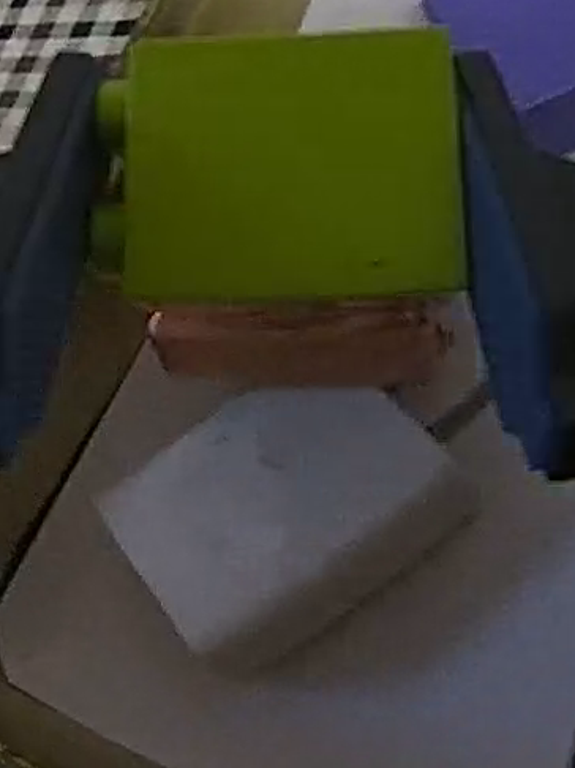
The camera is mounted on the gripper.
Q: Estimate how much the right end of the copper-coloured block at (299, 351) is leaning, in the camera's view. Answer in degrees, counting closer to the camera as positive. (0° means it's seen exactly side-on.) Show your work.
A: Ends: right (451, 352); left (147, 341)
Axis, left to right (right, down, forward): (0.99, 0.05, -0.12)
Result: 7
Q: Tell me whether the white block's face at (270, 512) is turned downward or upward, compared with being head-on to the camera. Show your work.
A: Normal (right, down, forward): (-0.37, -0.37, -0.85)
Result: up
